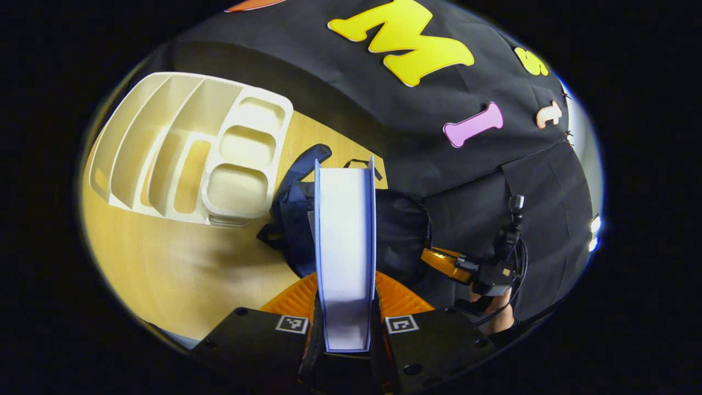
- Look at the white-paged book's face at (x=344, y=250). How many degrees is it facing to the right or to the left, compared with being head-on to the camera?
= to the right by 1°
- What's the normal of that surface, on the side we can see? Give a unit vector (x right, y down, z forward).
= [0.06, -0.10, -0.99]
